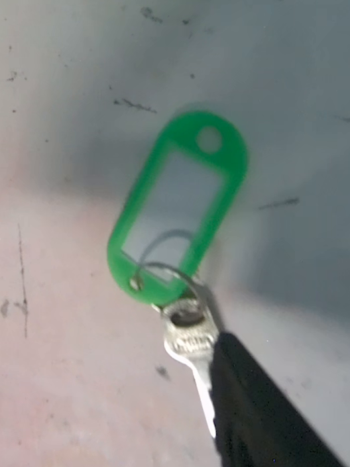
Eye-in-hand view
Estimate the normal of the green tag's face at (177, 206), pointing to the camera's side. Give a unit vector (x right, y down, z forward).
x=-0.16, y=0.28, z=-0.95
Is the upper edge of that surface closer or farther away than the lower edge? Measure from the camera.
closer
